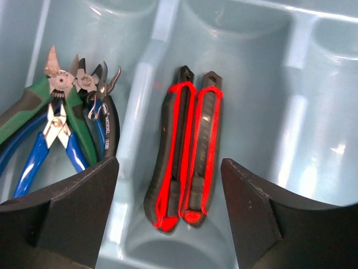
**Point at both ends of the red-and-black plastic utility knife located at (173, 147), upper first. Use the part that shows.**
(186, 65) and (160, 231)

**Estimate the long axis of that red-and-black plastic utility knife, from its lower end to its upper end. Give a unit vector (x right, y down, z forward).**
[0.15, -0.98, 0.15]

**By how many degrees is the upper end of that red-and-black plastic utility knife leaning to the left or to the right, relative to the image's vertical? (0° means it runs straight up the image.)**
right by 9 degrees

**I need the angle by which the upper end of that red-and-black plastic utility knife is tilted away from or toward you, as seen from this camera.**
away by 6 degrees

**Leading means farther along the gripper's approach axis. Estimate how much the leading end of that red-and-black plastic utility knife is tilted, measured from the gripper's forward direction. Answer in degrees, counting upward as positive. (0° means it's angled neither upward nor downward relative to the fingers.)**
32

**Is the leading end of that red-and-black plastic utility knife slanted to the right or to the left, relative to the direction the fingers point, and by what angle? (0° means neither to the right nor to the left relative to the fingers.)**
right by 10 degrees

